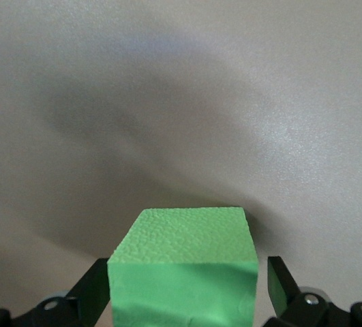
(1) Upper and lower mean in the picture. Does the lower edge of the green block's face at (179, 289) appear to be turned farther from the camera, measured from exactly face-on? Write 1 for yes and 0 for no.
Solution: 1
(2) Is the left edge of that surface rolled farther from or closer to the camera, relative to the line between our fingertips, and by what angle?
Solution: 2° farther.
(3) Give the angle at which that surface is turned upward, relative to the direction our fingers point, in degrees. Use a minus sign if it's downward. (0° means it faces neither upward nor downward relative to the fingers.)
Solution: -3
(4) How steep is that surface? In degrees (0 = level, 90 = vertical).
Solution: 1°.
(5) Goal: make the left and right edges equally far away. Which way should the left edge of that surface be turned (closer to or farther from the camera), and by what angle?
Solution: Turn it 8° closer to the camera.
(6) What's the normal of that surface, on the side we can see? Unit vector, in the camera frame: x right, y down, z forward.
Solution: x=-0.12, y=0.17, z=-0.98
